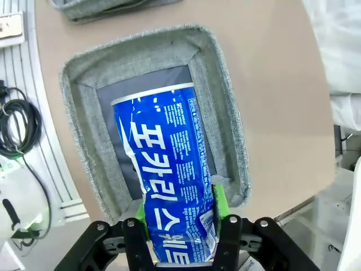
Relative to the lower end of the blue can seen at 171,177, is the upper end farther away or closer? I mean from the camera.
closer
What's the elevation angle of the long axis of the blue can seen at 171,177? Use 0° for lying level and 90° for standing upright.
5°
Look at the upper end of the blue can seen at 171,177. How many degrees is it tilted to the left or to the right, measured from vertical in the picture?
12° left
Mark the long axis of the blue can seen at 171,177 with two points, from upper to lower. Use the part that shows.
154,89 and 190,264
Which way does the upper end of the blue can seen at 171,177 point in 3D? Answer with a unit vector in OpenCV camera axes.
x=-0.17, y=-0.96, z=-0.23
